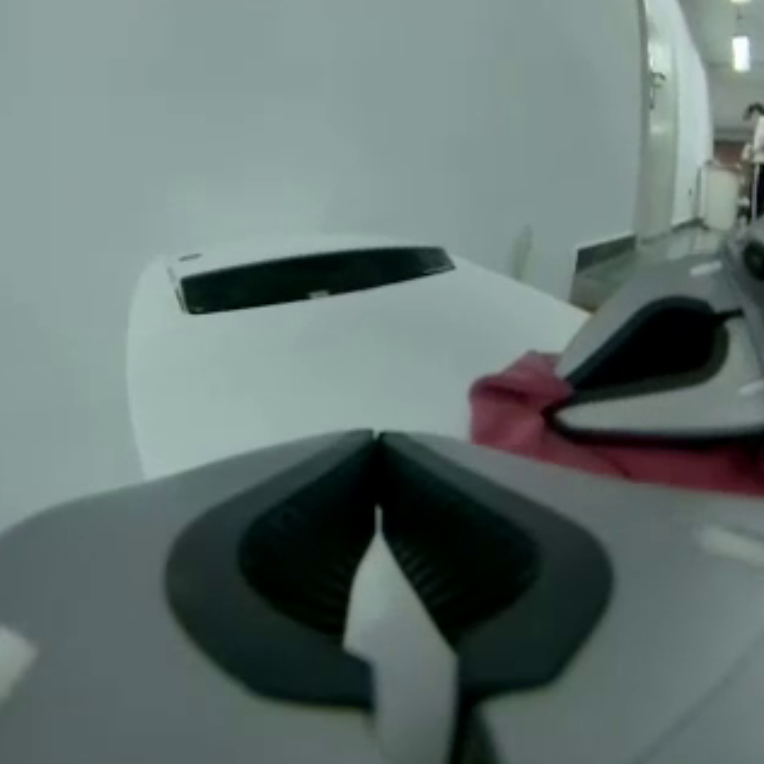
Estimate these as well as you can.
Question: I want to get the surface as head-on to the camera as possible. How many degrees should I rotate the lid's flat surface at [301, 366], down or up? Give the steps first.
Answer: Normal (right, down, forward): [0.15, -0.78, -0.61]
Result: turn it down by 53°

